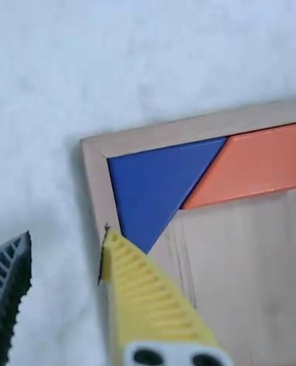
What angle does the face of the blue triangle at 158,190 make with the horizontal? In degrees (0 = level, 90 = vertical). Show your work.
Normal (right, down, forward): x=0.22, y=-0.02, z=-0.97
Up: x=0.24, y=0.00, z=-0.97
Result: 2 deg
